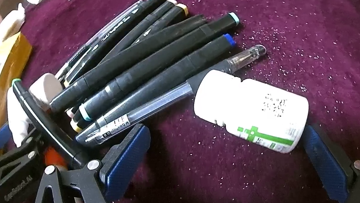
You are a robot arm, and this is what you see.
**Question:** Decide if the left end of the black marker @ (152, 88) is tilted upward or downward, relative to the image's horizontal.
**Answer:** Downward.

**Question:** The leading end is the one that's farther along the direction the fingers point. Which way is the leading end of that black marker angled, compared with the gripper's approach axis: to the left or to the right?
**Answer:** To the right.

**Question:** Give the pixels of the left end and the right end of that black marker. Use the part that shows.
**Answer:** (75, 140) and (233, 40)

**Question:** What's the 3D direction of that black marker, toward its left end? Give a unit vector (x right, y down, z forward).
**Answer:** x=-0.84, y=0.54, z=-0.04

